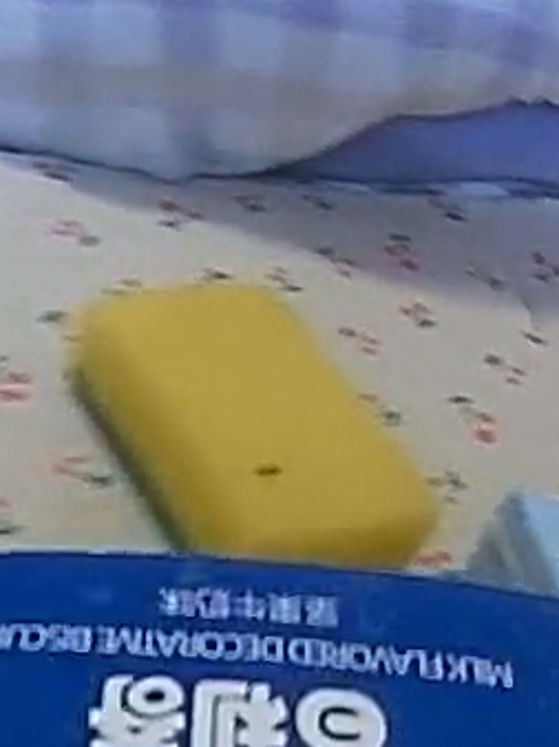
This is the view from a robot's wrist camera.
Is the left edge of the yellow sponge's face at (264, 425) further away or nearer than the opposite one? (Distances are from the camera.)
nearer
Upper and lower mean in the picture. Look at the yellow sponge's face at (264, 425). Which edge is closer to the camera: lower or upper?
the lower edge
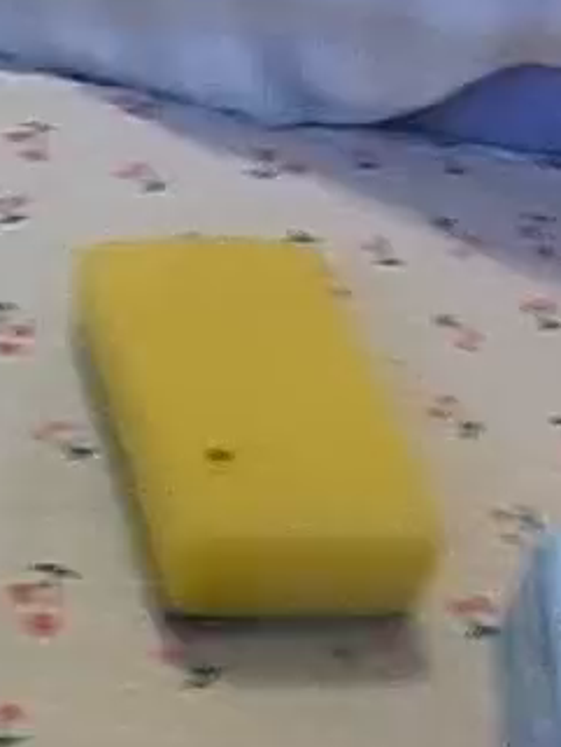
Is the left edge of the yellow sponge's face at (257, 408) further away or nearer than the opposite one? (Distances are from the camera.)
nearer
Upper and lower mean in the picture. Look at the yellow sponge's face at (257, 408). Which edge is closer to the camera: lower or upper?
the lower edge
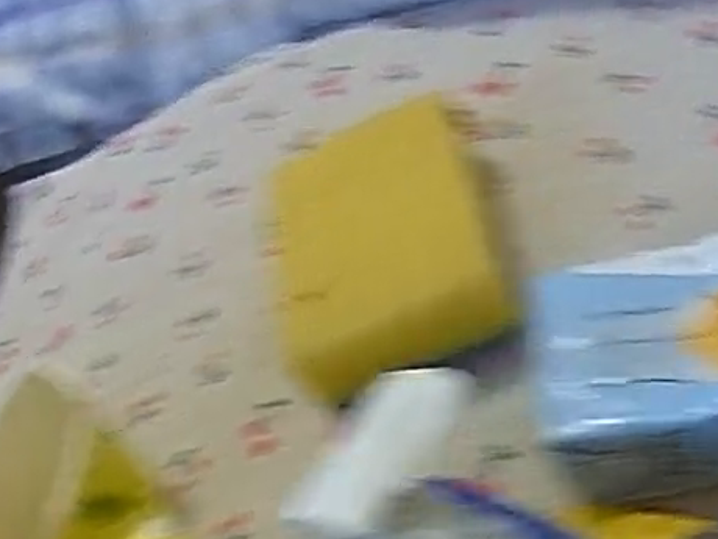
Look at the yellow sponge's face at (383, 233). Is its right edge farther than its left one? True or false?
false
